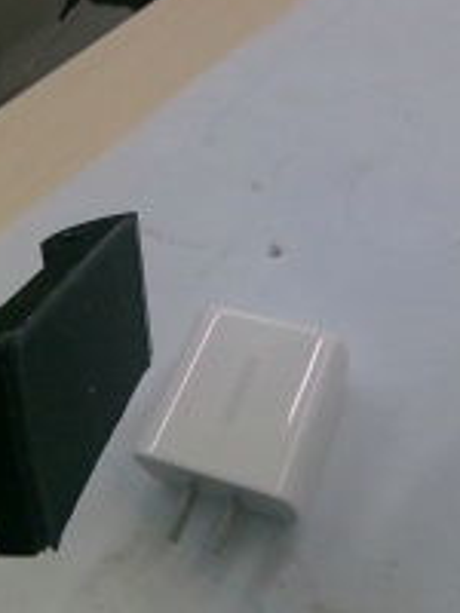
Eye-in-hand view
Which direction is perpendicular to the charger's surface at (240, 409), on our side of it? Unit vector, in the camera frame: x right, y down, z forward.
x=-0.21, y=-0.49, z=-0.84
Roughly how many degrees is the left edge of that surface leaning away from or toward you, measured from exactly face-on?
Away from me by 12 deg.
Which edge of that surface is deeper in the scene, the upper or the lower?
The upper edge.
